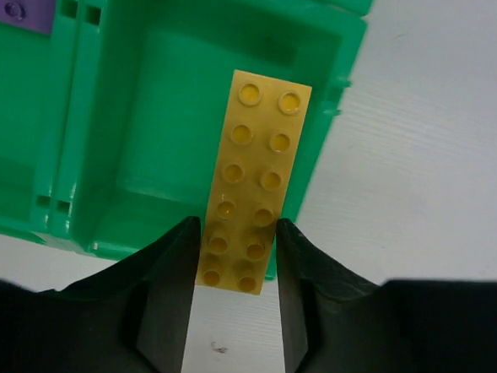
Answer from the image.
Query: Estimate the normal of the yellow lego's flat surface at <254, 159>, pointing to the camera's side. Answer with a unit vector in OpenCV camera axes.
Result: [0.01, 0.29, -0.96]
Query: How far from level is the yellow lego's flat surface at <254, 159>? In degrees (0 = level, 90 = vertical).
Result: 7°.
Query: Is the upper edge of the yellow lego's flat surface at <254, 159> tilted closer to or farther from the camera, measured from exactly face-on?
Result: Closer.
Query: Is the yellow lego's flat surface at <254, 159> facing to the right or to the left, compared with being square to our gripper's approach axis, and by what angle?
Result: 1° right.
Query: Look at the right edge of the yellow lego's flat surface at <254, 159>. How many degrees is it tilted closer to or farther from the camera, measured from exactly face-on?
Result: 1° farther.
